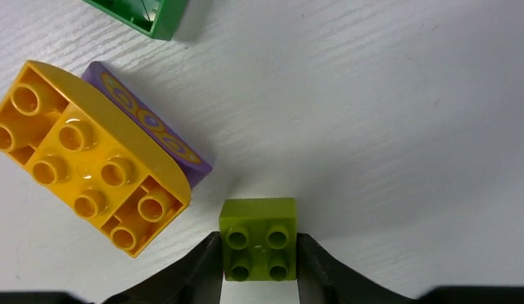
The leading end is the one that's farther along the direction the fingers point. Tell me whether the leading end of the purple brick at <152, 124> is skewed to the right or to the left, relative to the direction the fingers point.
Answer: Left.
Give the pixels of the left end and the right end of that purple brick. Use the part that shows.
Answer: <89, 64> and <205, 176>
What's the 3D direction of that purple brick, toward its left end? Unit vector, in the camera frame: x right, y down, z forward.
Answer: x=-0.70, y=-0.71, z=-0.09
